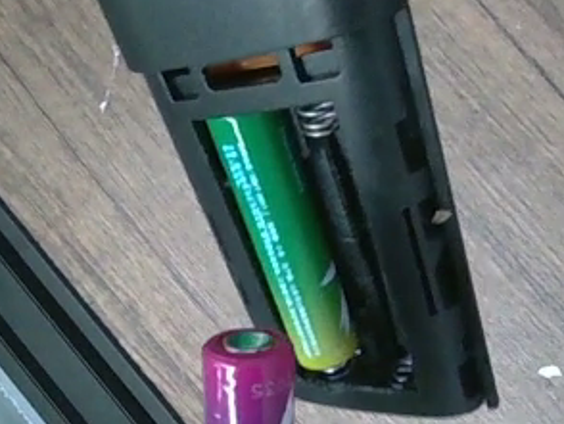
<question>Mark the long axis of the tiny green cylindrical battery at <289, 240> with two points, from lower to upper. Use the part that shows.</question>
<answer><334, 370> and <243, 108></answer>
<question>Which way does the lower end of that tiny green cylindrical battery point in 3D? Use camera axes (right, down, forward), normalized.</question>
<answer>(0.31, 0.88, 0.36)</answer>
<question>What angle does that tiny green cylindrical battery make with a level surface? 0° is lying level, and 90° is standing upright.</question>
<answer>18 degrees</answer>
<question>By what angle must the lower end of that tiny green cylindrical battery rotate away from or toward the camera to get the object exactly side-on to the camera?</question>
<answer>turn it toward the camera by 24 degrees</answer>
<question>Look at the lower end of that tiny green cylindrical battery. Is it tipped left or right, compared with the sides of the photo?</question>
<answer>right</answer>
